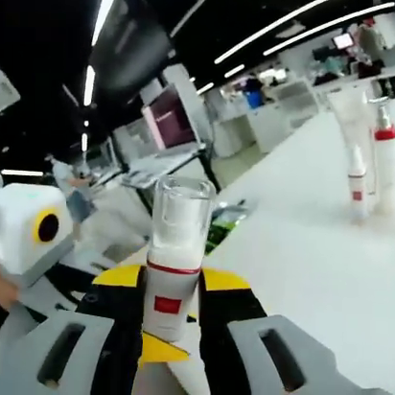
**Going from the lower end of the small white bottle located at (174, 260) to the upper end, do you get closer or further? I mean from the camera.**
closer

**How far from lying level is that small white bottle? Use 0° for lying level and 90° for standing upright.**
54°

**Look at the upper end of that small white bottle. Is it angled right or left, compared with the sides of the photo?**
right

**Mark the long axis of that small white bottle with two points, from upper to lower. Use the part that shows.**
(187, 178) and (160, 340)

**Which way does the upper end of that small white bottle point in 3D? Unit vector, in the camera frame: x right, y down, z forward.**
(0.15, -0.98, -0.13)

